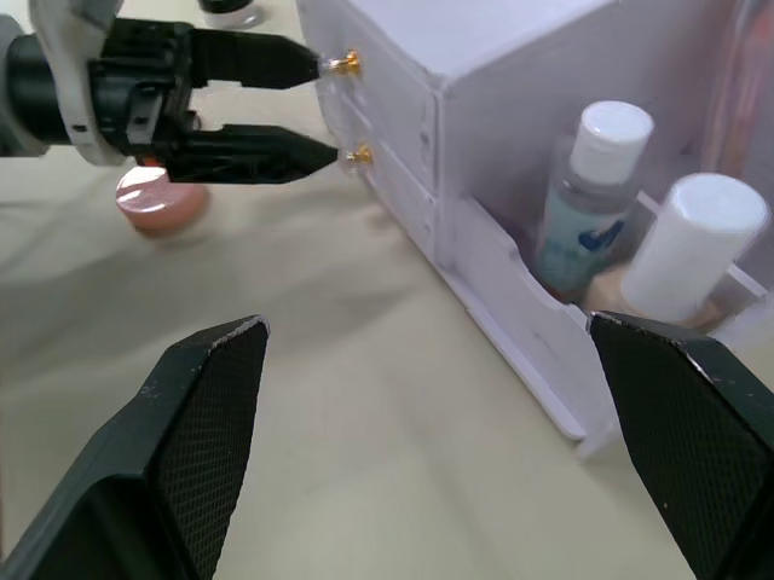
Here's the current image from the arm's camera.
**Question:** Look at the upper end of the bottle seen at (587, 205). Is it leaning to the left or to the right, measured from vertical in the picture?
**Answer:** To the right.

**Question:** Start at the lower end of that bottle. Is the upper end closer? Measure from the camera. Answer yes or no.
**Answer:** Yes.

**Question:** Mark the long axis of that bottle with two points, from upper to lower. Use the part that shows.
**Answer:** (621, 102) and (557, 298)

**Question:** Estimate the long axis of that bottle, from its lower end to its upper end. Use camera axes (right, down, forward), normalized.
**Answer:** (-0.05, -0.67, -0.74)

